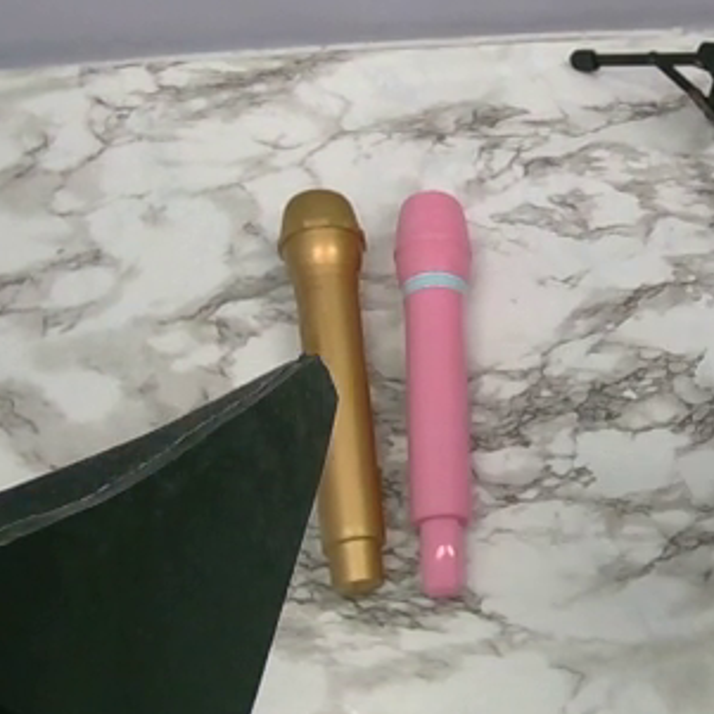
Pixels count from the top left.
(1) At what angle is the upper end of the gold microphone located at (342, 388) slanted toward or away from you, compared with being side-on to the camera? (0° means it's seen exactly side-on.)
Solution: 25° away
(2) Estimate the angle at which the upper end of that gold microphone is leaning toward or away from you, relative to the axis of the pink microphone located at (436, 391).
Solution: 0°
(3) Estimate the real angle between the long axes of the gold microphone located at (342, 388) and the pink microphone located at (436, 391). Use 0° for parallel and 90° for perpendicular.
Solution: 6°
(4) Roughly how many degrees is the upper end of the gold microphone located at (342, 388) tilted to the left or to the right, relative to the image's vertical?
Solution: 6° left
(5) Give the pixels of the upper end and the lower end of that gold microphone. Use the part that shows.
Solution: (321, 190) and (365, 593)
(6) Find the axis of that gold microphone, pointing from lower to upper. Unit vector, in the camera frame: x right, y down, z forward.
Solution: (-0.11, -0.89, 0.44)
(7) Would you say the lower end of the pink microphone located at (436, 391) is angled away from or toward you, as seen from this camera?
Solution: toward
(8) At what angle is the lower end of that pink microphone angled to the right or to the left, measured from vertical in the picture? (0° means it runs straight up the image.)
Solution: 2° right
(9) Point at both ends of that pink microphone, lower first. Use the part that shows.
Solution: (445, 597) and (428, 193)
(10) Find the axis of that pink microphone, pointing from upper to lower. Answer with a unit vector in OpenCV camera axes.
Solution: (0.01, 0.90, -0.44)
